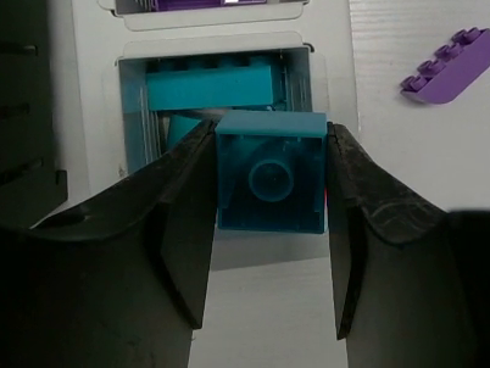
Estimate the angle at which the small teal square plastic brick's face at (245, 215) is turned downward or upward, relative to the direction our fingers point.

Up by 38 degrees

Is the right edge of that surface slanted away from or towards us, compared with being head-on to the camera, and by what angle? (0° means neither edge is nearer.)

Towards by 7 degrees

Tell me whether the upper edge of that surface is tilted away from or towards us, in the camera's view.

Towards

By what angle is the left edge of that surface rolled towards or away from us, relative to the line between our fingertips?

Away by 1 degree

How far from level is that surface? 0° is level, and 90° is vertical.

14 degrees

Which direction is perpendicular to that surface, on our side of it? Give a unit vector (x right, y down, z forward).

(-0.11, 0.42, -0.90)

